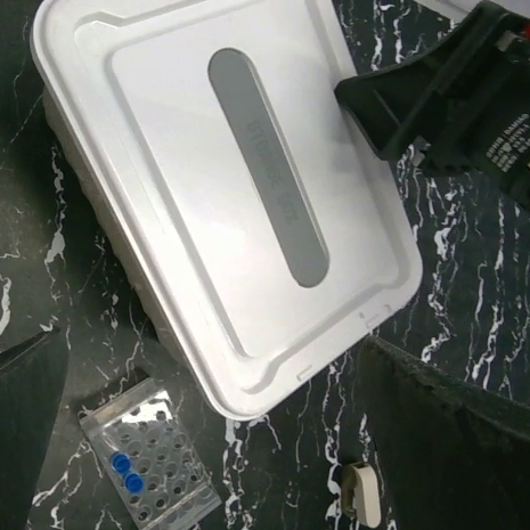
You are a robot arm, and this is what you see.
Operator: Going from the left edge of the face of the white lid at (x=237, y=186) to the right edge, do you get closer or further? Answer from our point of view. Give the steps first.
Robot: Normal (right, down, forward): [0.55, 0.01, -0.83]
Result: Further.
